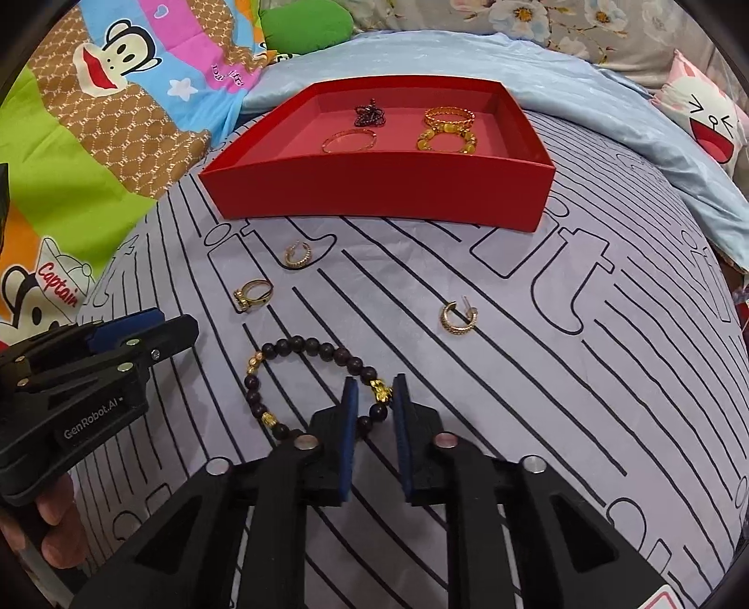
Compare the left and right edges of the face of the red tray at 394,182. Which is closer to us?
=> right
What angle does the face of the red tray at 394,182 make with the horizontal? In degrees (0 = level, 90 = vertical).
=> 89°
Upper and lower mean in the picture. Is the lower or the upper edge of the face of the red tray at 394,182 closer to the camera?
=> upper
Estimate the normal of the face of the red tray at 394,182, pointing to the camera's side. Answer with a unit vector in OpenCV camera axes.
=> [-0.21, 0.85, -0.49]
